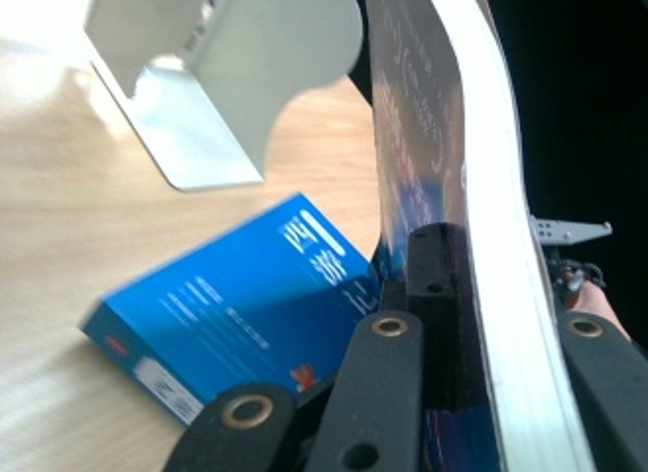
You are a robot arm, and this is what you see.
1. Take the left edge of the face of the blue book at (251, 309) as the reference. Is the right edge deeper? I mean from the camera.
yes
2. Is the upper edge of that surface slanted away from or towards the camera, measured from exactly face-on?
away from the camera
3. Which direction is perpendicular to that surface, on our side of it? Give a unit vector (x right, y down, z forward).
(0.54, -0.57, -0.62)
